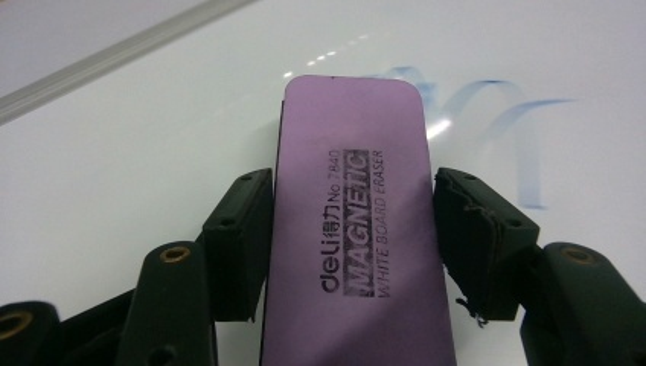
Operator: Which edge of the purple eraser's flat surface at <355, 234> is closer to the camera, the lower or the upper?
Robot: lower
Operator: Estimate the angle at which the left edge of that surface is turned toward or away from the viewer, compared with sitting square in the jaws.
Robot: toward by 2 degrees
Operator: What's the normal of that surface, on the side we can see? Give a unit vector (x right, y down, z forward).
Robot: x=0.04, y=-0.42, z=-0.91
